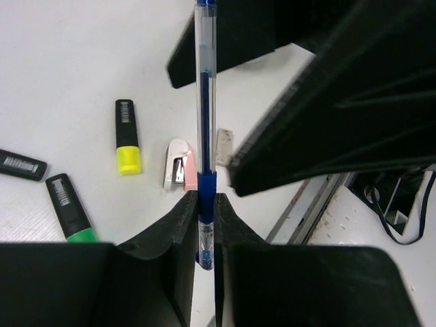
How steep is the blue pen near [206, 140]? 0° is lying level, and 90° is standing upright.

42°.

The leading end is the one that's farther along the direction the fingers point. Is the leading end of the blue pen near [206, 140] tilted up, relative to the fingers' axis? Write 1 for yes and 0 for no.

1

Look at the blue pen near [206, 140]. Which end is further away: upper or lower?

The lower end.

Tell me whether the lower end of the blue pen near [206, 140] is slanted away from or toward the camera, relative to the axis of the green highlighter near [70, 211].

Away from the camera.

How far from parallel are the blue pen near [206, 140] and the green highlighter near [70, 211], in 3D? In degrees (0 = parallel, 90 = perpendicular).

48°.

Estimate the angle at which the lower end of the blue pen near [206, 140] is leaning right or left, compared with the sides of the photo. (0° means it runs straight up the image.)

0°.

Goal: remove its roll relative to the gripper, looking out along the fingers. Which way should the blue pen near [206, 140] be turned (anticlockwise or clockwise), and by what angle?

Turn it anticlockwise by 1°.

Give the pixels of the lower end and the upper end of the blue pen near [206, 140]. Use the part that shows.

[206, 269] and [206, 0]

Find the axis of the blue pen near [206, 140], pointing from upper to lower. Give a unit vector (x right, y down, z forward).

(-0.02, 0.93, 0.37)

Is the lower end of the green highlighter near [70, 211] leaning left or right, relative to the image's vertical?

Right.

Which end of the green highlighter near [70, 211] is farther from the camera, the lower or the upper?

The upper end.

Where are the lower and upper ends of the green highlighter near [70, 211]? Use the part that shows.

[85, 246] and [55, 175]

